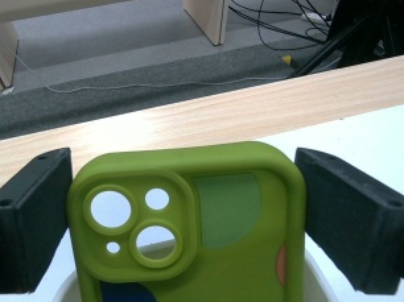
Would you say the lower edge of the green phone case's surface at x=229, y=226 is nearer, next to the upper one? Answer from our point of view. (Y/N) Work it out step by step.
Normal (right, down, forward): [0.16, 0.18, -0.97]
Result: N
